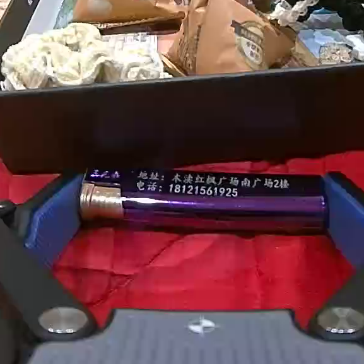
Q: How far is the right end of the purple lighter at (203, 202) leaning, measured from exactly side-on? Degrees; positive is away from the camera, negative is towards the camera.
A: -3
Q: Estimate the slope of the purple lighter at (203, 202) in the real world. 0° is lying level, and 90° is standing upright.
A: 1°
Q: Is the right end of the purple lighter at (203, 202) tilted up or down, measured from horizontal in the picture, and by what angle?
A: 3° down
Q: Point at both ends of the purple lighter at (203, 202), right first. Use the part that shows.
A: (326, 204) and (80, 193)
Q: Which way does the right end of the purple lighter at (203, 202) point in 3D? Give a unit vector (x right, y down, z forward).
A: (0.99, 0.05, -0.10)
